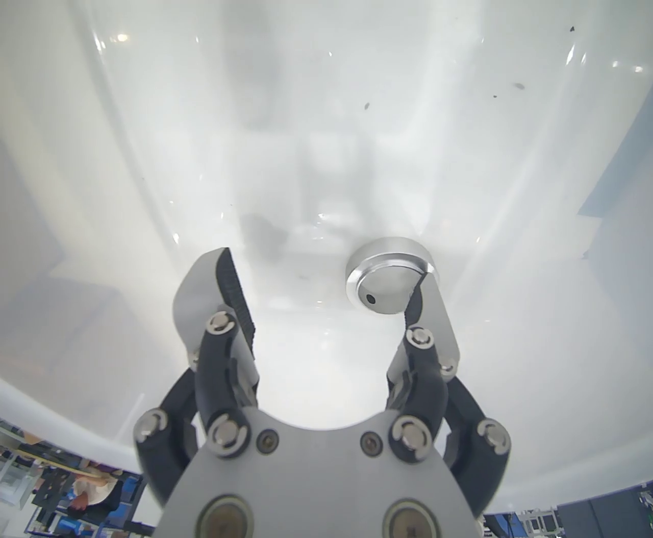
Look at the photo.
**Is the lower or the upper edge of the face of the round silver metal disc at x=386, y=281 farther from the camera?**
lower

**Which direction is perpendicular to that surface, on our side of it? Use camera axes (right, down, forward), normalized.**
[-0.09, 0.51, -0.85]

